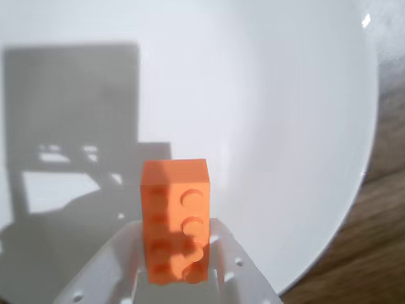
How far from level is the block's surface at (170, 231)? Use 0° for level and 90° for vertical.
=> 11 degrees
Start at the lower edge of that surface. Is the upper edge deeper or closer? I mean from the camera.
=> closer
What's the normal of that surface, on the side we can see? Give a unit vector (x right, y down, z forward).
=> (0.08, 0.30, -0.95)
